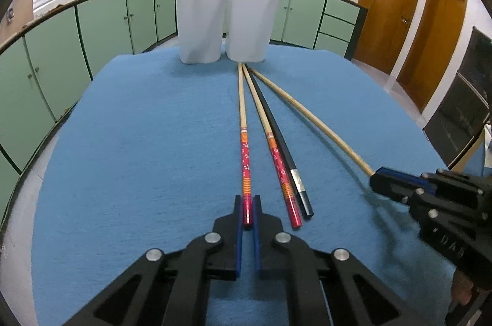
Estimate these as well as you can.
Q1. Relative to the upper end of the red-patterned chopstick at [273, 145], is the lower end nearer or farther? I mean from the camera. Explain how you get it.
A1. Ends: lower [298, 228]; upper [243, 64]
Axis, upper to lower (right, down, forward): [0.17, 0.80, -0.57]
Result: nearer

